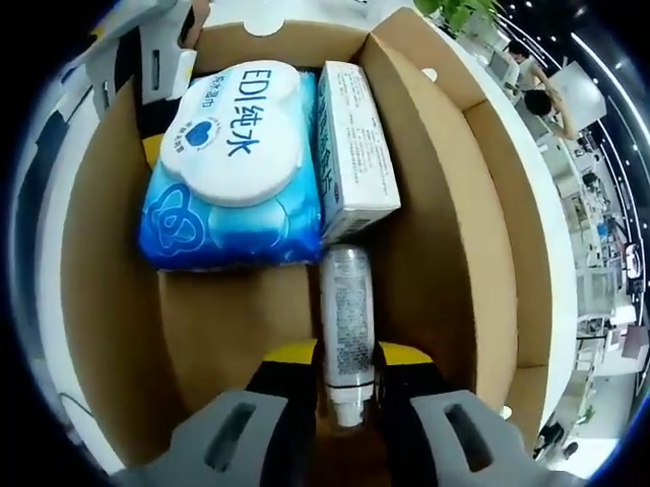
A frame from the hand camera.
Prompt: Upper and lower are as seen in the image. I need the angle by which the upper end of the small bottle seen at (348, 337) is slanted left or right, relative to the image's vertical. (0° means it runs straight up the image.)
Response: 2° left

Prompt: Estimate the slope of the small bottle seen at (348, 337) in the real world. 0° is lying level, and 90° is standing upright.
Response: 1°

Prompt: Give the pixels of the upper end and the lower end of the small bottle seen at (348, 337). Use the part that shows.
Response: (345, 244) and (350, 427)

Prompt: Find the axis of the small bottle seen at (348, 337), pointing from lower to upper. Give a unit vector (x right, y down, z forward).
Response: [-0.02, -0.98, 0.20]

